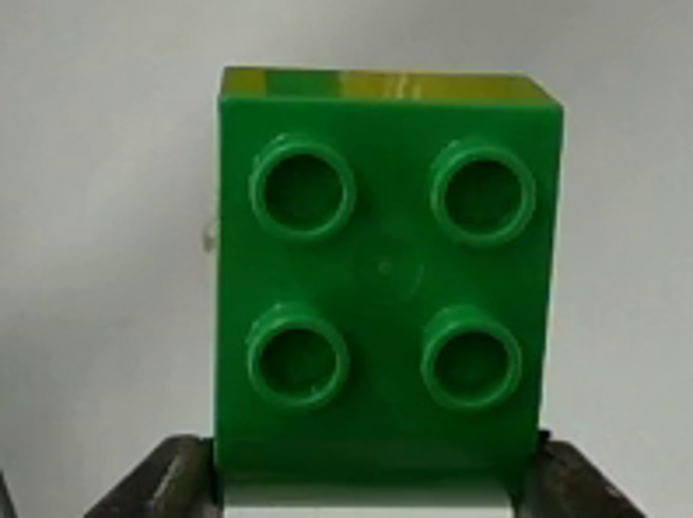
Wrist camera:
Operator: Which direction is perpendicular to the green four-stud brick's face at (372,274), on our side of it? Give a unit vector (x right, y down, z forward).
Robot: x=0.01, y=0.22, z=-0.97
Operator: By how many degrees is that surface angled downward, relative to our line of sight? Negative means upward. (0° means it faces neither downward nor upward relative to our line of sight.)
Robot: 14
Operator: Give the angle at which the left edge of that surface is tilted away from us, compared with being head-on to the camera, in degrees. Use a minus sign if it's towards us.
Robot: -2
